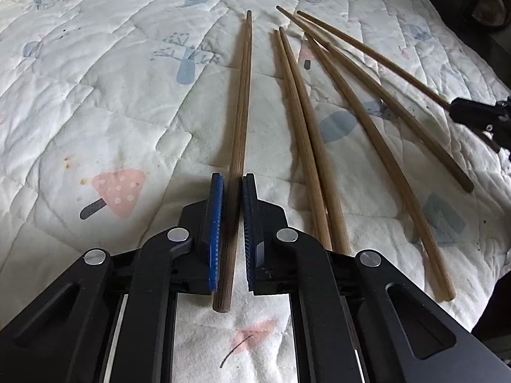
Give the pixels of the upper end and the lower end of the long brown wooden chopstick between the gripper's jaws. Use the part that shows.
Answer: (251, 10) and (221, 312)
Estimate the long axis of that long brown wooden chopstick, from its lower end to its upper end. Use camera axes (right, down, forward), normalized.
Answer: (0.05, -0.90, 0.44)
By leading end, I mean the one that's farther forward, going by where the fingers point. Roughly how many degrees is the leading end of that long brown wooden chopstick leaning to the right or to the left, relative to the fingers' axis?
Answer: right by 6 degrees
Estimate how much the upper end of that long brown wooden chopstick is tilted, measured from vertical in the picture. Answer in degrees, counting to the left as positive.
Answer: -6
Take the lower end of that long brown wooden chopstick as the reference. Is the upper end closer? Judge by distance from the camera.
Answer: no
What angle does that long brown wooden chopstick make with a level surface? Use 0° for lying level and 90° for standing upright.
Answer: 0 degrees
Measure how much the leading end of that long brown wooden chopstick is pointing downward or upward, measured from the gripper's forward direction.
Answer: up by 33 degrees
